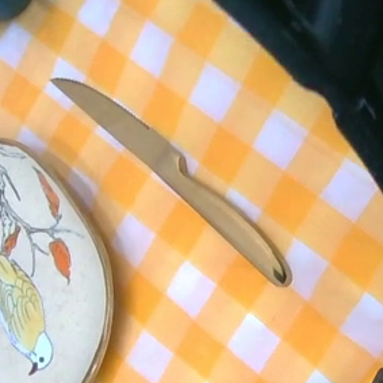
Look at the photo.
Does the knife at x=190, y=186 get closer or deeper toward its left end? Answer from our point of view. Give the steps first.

Ends: left x=62, y=70; right x=292, y=280
Axis, right to left (right, down, forward): x=-0.57, y=-0.55, z=0.61
Result: Deeper

